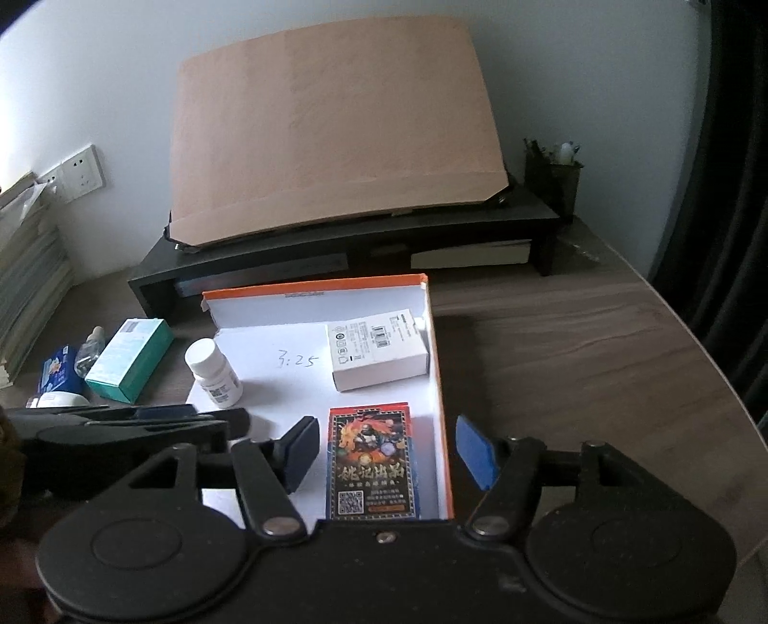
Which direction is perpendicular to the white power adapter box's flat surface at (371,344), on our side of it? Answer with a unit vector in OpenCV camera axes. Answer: (-0.06, -0.76, -0.65)
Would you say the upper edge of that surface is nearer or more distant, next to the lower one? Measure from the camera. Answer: More distant
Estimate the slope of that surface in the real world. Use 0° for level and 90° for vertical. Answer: 2 degrees
